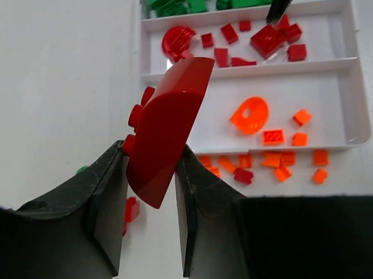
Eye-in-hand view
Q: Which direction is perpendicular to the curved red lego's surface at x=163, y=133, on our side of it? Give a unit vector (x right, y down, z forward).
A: (-0.09, 0.58, -0.81)
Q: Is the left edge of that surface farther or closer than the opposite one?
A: Farther.
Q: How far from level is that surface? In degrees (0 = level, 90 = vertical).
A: 45 degrees.
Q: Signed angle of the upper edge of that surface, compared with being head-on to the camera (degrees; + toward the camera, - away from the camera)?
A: 35
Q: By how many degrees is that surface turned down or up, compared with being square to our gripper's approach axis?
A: 19 degrees up.
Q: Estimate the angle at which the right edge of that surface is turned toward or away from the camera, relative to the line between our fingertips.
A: 9 degrees toward.
